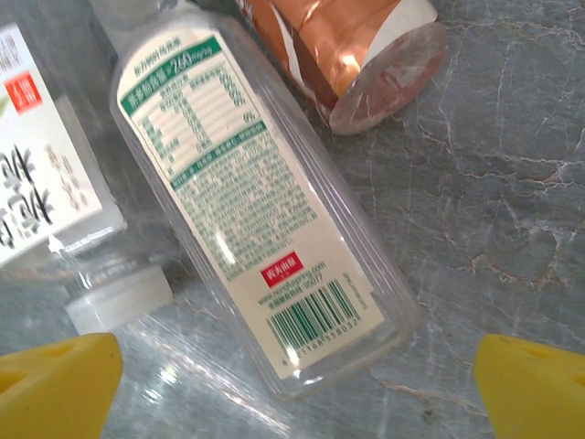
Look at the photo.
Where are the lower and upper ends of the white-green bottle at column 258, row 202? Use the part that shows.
column 353, row 373 and column 153, row 16

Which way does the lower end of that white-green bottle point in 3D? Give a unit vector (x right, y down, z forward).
x=0.49, y=0.86, z=-0.12

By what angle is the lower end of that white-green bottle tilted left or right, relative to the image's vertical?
right by 29°

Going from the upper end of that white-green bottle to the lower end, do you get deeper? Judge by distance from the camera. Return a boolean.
false

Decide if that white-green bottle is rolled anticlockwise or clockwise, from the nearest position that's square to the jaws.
anticlockwise

